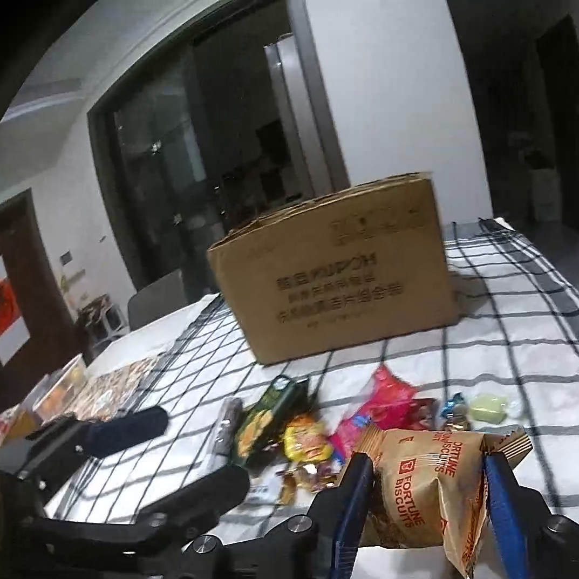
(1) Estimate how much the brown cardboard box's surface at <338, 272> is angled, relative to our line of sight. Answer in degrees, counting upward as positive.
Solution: -22
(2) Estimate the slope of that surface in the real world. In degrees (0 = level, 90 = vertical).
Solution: 88°
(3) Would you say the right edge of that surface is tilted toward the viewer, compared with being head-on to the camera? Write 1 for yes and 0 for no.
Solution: 1
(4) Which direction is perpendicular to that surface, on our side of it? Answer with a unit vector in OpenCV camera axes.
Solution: (-0.29, 0.42, -0.86)
